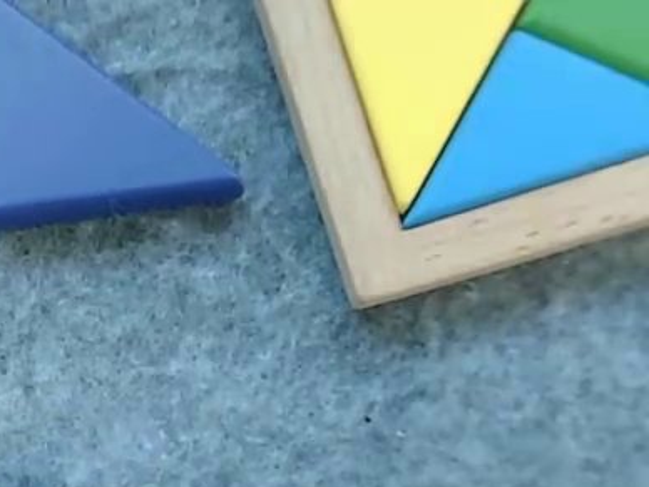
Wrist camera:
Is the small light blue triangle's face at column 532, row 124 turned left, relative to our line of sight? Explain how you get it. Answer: Normal (right, down, forward): x=0.10, y=-0.24, z=-0.97
Result: no
